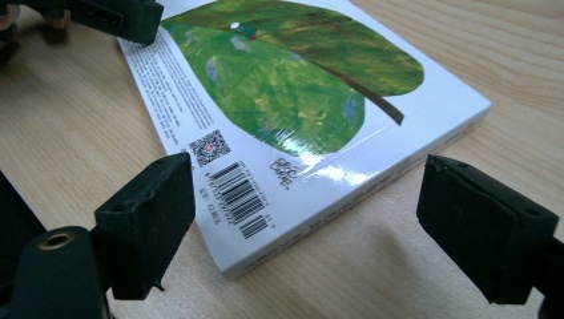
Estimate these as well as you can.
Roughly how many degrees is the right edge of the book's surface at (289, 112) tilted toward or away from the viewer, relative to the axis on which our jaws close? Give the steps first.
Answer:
Normal (right, down, forward): (-0.12, -0.49, -0.87)
Line between the fingertips: (1.00, 0.01, 0.01)
Result: toward the viewer by 7°
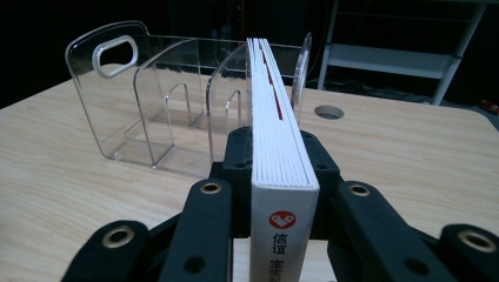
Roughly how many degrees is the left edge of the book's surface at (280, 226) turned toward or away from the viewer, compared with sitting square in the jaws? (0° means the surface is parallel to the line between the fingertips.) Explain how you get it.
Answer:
Normal (right, down, forward): (-0.01, 0.49, -0.87)
Line between the fingertips: (1.00, 0.01, 0.01)
Result: away from the viewer by 1°
